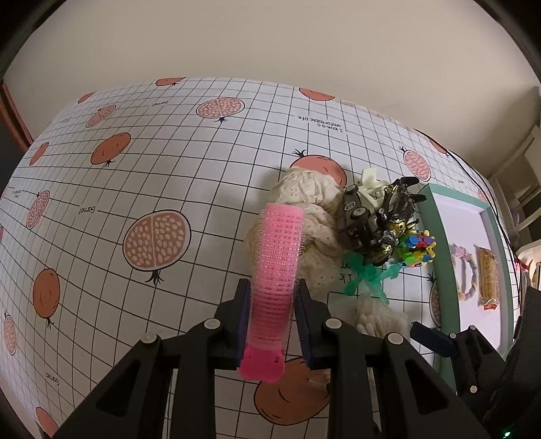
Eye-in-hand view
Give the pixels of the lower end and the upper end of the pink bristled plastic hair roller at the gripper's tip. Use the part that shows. (259,381) and (284,204)
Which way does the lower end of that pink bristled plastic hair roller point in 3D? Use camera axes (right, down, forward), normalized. (-0.13, 0.99, -0.07)
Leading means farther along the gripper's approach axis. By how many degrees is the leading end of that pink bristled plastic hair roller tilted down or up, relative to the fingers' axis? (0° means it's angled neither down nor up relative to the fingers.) 75° up
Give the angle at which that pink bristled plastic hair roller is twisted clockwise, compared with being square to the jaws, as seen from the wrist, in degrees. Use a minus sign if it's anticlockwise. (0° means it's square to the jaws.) 7
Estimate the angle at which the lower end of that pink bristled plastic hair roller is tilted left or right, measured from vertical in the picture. 8° left
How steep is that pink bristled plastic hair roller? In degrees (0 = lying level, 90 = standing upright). 25°
